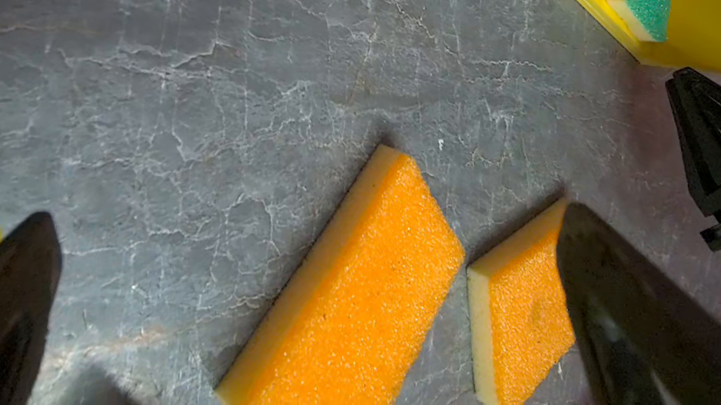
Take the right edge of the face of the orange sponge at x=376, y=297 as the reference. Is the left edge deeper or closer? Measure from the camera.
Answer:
closer
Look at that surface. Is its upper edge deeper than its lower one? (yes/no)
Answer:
no
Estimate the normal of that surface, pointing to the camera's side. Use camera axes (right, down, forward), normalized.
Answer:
(0.69, 0.26, -0.68)
